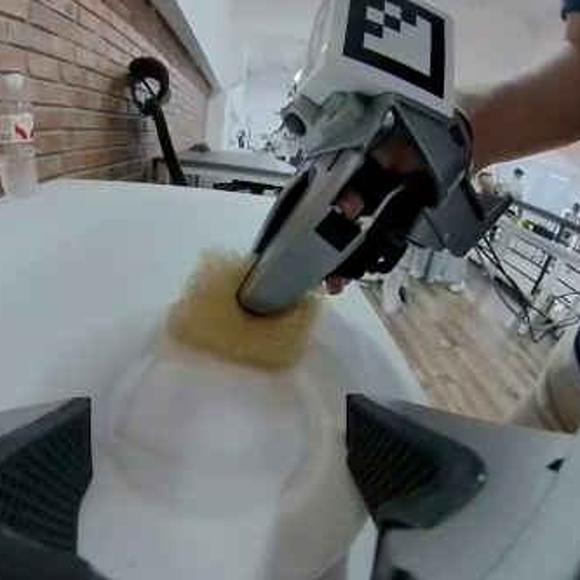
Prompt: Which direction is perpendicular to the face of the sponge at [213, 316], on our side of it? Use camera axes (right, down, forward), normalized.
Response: x=0.26, y=-0.09, z=-0.96

